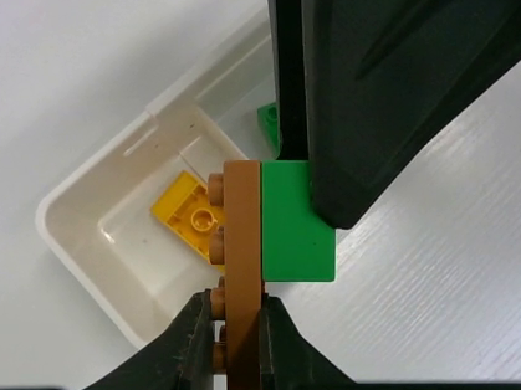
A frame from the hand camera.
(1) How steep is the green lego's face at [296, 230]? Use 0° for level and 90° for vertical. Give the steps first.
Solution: Normal (right, down, forward): (-0.04, 0.01, -1.00)
Up: (-0.02, -0.21, -0.98)
Result: 13 degrees
